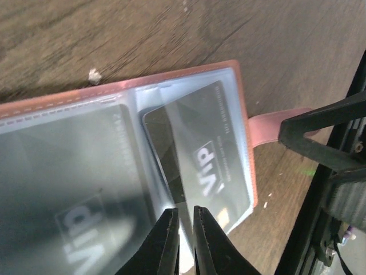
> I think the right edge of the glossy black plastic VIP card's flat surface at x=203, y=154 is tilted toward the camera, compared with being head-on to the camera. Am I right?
Nope.
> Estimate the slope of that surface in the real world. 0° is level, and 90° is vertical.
2°.
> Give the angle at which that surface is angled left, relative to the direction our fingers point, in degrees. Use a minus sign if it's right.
-43
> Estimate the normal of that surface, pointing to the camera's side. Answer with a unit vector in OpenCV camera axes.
[0.65, 0.03, -0.76]
